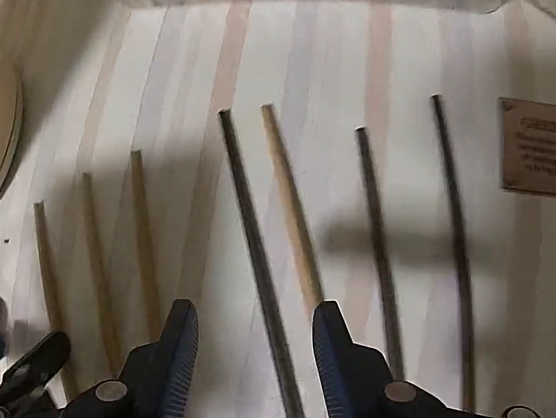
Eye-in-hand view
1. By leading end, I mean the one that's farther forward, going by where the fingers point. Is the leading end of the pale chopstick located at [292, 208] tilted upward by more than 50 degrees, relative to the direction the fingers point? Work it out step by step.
Ends: upper [266, 104]; lower [317, 313]
Axis, lower to upper (right, down, forward): [-0.23, -0.95, 0.23]
Fingers: [-0.05, -0.26, 0.96]
Result: Yes.
